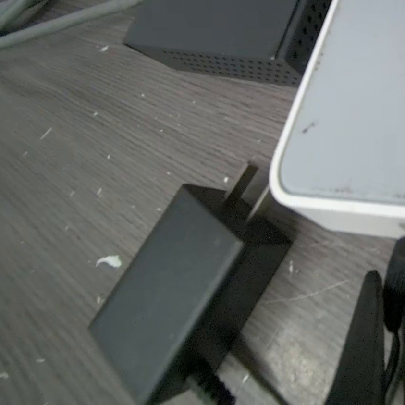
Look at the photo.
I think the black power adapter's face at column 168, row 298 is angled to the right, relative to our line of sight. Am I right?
no
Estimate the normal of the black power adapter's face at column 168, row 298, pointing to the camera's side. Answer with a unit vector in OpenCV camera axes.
(-0.76, -0.17, -0.63)
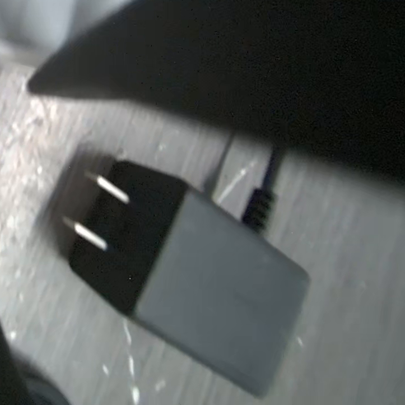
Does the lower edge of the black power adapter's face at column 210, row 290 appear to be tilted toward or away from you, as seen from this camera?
away
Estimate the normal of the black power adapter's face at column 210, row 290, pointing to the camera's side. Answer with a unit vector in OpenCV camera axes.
(0.75, 0.26, -0.61)
